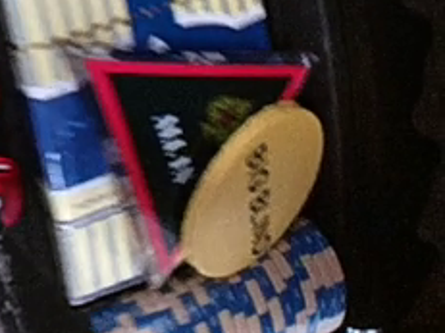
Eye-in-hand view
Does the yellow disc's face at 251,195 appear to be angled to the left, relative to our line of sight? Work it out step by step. Normal (right, down, forward): x=0.65, y=0.47, z=-0.59
Result: Nope.
